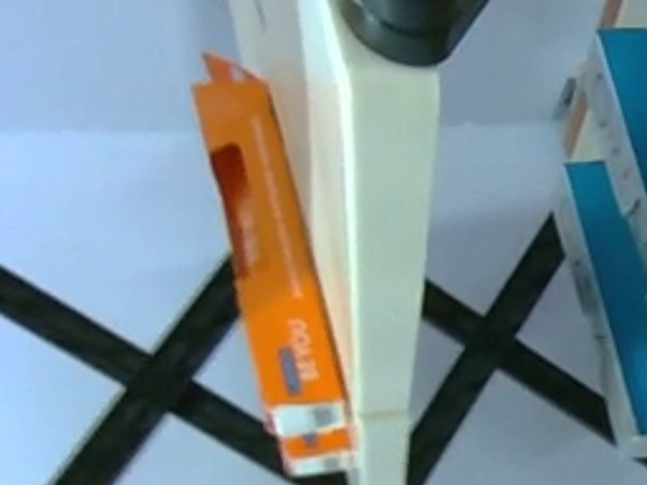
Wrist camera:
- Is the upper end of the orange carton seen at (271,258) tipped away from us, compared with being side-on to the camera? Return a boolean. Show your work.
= Ends: upper (225,57); lower (311,434)
Axis, lower to upper (right, down, forward): [-0.13, -0.87, 0.48]
Result: True
